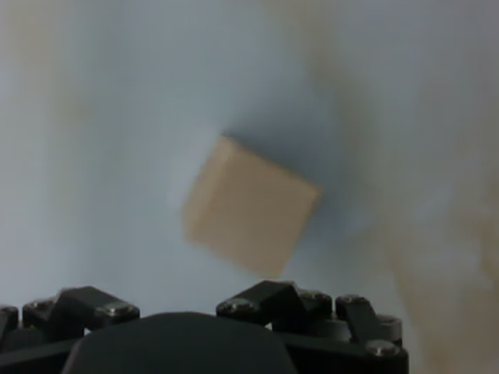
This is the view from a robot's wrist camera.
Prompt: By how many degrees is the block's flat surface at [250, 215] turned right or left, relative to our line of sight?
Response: Right by 10°

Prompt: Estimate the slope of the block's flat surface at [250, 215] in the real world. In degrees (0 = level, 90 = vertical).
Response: 2°

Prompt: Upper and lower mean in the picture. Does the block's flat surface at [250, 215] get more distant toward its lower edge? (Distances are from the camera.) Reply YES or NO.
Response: YES

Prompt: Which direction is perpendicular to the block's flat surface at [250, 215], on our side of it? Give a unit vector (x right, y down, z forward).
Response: [0.18, 0.15, -0.97]

